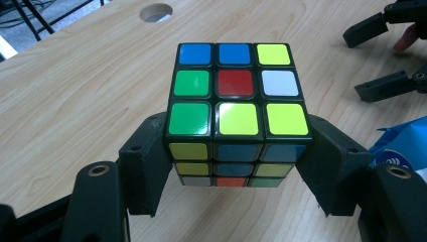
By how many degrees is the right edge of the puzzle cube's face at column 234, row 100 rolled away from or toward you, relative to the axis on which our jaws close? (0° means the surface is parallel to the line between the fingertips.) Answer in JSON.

{"direction": "none", "degrees": 0}

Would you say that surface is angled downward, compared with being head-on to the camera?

No.

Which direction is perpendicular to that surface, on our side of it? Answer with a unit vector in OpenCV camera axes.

[0.00, -0.50, -0.87]

